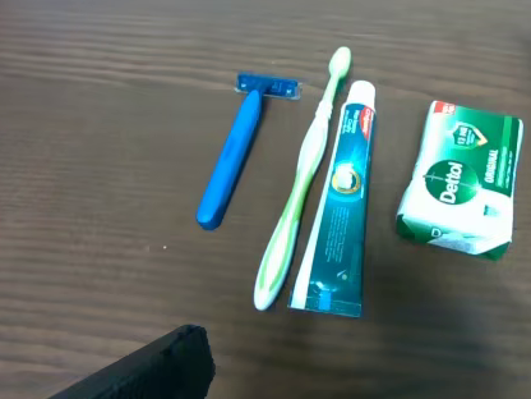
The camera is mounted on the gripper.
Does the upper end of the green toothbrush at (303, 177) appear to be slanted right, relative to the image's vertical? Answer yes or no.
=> Yes.
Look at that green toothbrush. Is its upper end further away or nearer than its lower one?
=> Further away.
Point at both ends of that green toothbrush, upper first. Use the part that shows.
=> (345, 47) and (261, 310)
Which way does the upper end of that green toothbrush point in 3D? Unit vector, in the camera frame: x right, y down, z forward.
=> [0.29, -0.83, 0.47]
